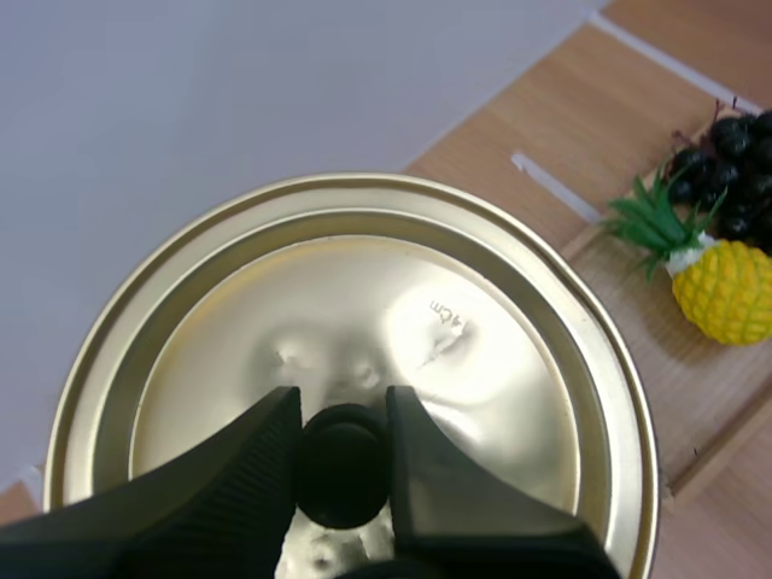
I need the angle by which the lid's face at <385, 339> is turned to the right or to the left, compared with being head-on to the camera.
5 degrees left
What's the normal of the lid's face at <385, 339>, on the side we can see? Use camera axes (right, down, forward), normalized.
(-0.08, -0.15, -0.99)
